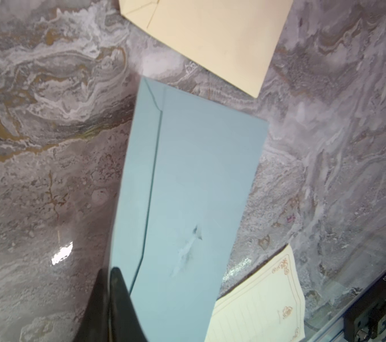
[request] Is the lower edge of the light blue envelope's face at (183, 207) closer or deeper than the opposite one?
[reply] Deeper.
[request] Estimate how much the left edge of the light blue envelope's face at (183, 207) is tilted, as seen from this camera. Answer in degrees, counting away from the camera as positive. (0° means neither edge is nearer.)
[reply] -40
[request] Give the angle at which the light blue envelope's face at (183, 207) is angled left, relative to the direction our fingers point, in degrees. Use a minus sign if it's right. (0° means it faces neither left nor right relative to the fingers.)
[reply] -18
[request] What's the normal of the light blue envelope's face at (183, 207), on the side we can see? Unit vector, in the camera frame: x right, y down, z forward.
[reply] x=0.64, y=0.22, z=-0.74
